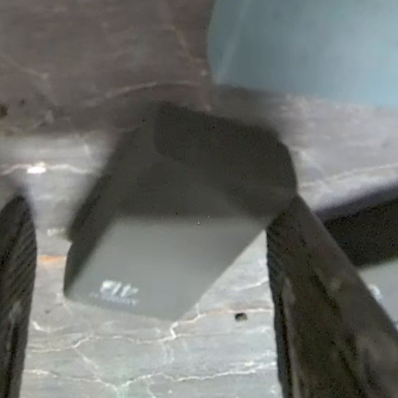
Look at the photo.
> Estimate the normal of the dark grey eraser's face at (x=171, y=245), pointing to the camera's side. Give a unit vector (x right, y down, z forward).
(0.03, 0.85, -0.53)
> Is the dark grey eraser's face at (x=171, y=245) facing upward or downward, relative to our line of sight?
Down.
